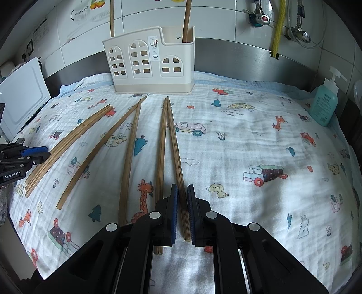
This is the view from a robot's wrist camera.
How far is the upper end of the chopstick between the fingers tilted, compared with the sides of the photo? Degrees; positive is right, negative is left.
-8
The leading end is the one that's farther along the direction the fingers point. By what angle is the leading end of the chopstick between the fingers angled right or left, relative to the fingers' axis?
9 deg left
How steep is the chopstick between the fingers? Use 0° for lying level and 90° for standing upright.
1 deg
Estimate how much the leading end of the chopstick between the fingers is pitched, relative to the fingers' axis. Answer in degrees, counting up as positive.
35
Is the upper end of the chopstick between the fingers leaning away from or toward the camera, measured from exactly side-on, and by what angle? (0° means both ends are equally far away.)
46 deg away
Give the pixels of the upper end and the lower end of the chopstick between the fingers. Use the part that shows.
167,96 and 189,240
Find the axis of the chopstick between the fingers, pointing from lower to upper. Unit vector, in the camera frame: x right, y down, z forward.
(-0.13, -0.73, 0.67)
